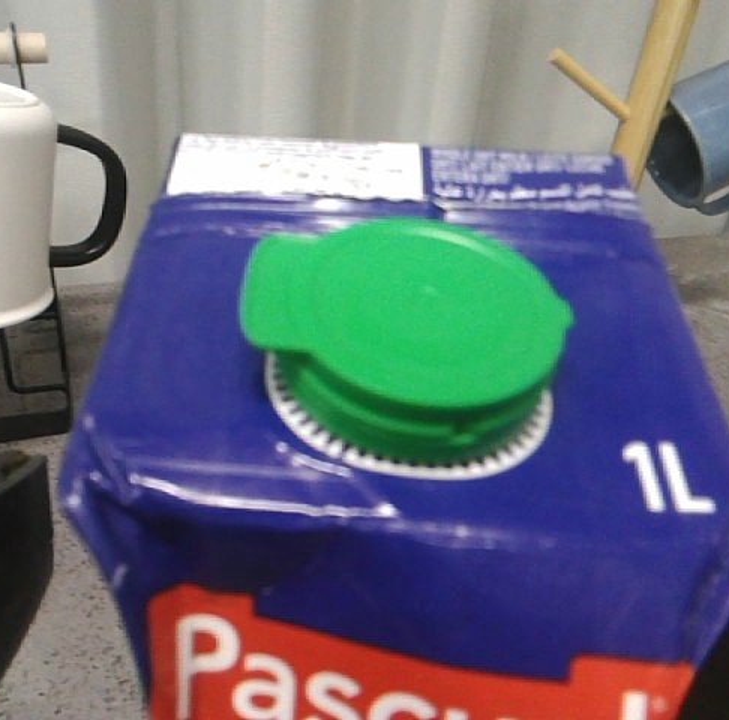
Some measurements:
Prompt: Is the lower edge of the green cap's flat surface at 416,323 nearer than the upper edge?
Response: Yes

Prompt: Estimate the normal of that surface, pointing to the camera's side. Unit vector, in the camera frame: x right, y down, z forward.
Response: (0.02, -0.69, -0.73)

